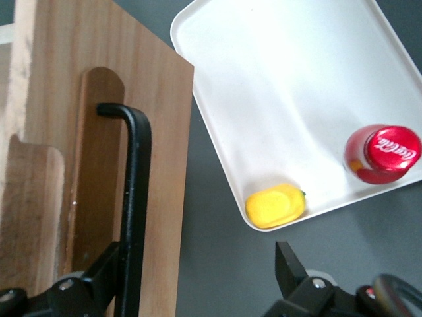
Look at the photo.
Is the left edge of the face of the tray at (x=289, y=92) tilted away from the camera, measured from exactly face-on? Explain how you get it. Normal (right, down, forward): [-0.43, -0.03, -0.90]
Result: Yes
